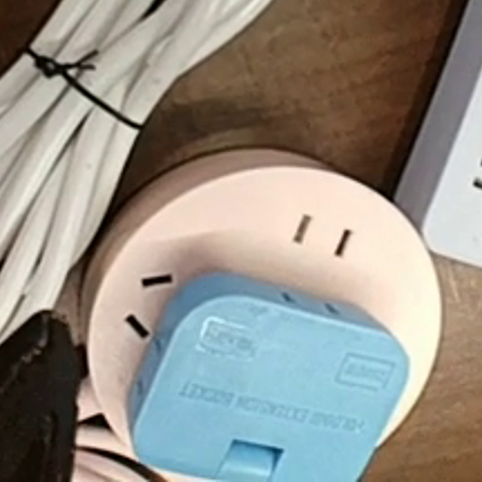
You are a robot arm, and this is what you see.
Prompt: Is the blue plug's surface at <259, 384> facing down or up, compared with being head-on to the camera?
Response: Down.

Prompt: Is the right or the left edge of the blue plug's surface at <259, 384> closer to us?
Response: Left.

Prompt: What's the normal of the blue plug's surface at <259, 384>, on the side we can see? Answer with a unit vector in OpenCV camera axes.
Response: [0.21, 0.29, -0.93]

